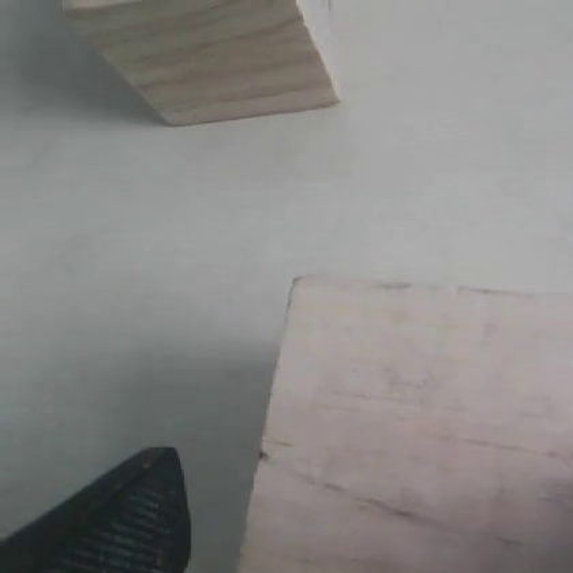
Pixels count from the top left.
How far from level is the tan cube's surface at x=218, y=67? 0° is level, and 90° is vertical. 87 degrees.
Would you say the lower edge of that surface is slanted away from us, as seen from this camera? Yes.
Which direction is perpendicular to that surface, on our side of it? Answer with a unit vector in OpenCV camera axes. (0.02, 0.97, -0.24)
